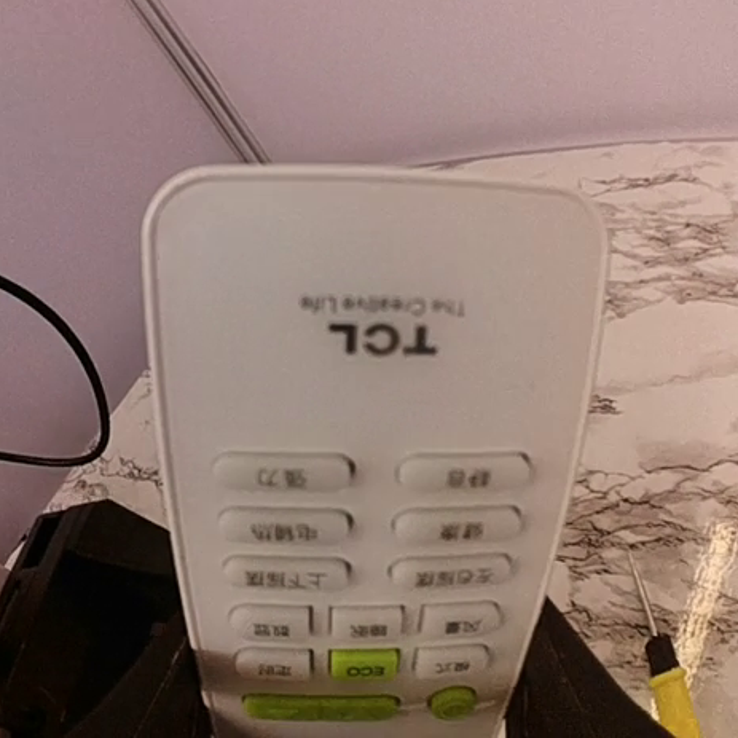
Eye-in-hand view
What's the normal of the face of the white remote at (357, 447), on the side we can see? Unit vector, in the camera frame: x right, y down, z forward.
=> (0.06, 0.28, -0.96)
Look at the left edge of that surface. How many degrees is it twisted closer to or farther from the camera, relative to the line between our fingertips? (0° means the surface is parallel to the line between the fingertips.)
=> closer to the camera by 1°
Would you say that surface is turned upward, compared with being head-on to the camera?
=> no
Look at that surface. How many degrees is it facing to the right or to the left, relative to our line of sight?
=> to the right by 2°
